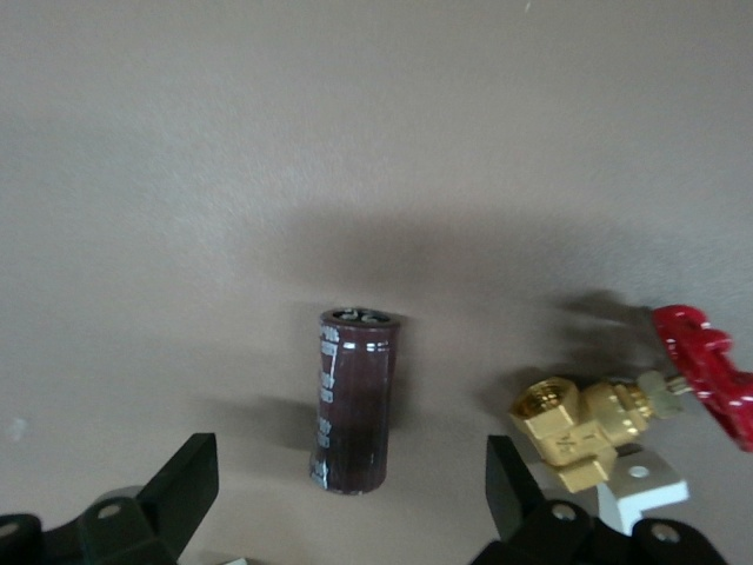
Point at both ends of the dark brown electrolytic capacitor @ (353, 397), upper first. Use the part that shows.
(357, 308) and (348, 493)
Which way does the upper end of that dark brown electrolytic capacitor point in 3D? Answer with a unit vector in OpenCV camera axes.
[0.05, -0.99, -0.14]
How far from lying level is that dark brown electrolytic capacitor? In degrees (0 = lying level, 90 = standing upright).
1°.
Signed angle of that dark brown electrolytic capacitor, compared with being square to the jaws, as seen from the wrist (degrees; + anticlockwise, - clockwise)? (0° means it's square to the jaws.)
-4
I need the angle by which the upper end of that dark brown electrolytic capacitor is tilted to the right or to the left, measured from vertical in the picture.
Right by 3°.
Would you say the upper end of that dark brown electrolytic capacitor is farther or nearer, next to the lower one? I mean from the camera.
Nearer.
